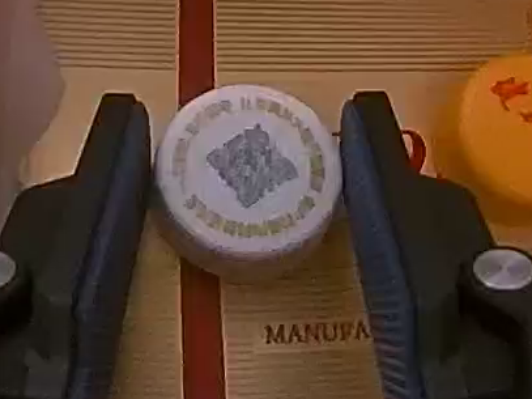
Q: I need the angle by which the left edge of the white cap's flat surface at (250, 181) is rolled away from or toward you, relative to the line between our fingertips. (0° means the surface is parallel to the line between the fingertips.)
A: 5 degrees toward me
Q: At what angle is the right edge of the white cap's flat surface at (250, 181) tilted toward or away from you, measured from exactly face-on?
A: 5 degrees away from me
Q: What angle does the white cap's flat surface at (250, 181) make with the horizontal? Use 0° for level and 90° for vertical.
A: 4 degrees
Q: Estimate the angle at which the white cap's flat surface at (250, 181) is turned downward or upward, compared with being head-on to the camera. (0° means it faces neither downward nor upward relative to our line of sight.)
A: 17 degrees upward
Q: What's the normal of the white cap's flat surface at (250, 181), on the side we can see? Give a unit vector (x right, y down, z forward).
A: [0.11, -0.27, -0.96]
